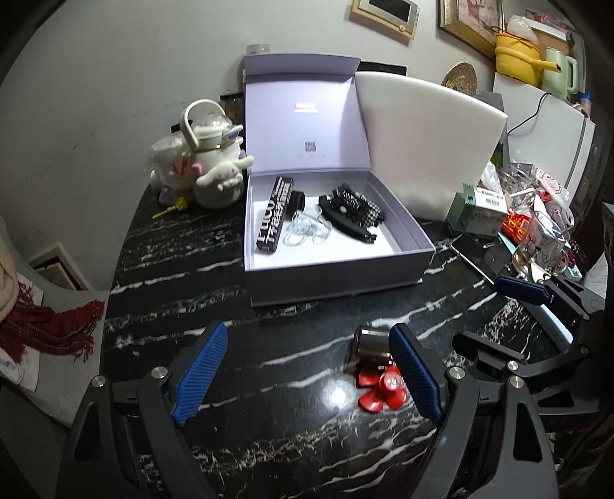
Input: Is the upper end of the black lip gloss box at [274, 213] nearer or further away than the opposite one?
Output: further away
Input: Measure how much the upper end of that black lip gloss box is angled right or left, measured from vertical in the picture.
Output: right by 15°
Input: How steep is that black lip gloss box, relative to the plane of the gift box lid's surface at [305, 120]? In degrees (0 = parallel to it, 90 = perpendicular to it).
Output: 23°
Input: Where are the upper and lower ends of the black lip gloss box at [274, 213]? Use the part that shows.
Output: [285, 176] and [264, 251]
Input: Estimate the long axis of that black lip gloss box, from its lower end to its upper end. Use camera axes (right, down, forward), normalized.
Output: [0.18, -0.91, 0.37]
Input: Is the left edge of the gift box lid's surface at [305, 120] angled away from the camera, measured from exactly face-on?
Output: no
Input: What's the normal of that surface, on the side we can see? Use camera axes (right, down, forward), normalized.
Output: [0.14, 0.05, -0.99]
